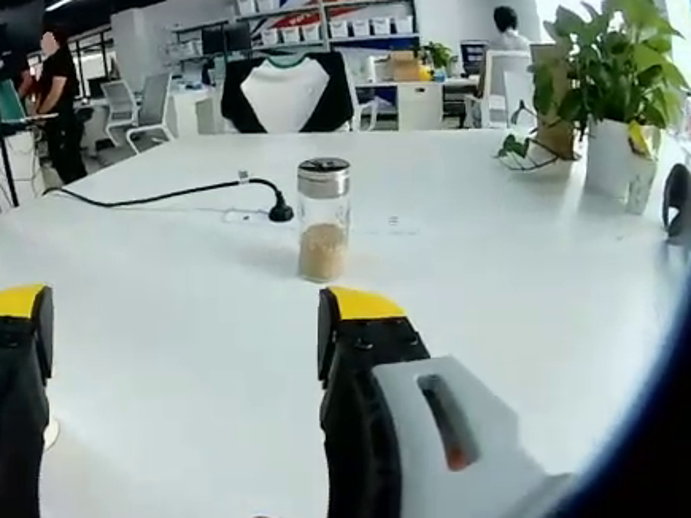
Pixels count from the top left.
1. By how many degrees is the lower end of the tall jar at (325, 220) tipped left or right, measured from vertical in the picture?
1 degree left
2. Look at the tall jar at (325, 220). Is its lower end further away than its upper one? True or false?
True
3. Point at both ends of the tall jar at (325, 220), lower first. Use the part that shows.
(323, 282) and (324, 158)
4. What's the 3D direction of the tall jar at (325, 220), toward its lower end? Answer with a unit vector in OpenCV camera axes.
[-0.04, 0.83, 0.55]
